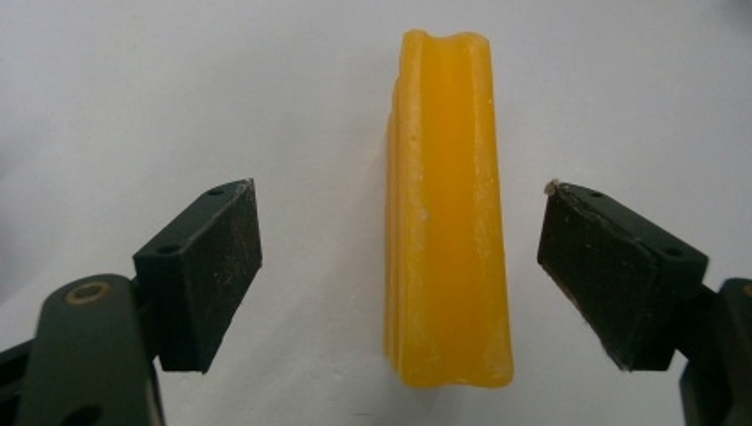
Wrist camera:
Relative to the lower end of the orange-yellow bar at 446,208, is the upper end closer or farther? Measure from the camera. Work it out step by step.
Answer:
Ends: upper 442,28; lower 448,386
Axis, lower to upper (right, down, forward): x=0.03, y=-0.97, z=0.26
Result: farther
